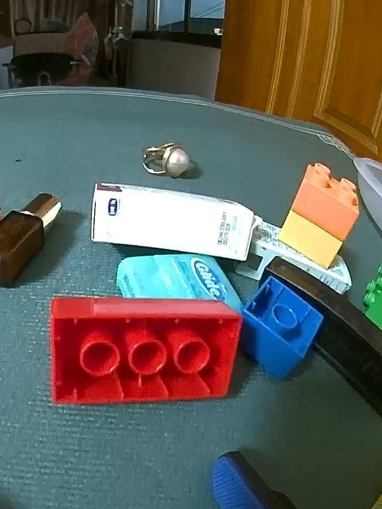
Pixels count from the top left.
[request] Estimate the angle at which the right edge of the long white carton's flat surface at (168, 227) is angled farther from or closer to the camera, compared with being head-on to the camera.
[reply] 11° farther from the camera
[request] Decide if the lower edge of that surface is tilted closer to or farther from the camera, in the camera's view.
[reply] Farther from the camera
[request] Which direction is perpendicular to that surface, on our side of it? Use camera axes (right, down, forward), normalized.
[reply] (0.24, 0.22, -0.94)
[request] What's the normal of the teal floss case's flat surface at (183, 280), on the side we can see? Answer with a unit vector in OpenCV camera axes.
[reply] (0.24, -0.76, -0.60)
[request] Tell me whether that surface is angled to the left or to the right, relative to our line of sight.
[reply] To the right
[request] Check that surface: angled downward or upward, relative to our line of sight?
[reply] Upward
